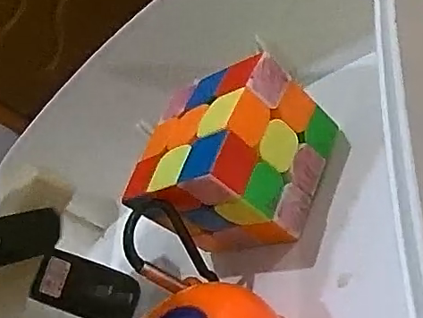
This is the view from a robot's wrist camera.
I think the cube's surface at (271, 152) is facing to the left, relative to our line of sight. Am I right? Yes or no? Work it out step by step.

Normal (right, down, forward): (0.64, -0.17, -0.75)
Result: no

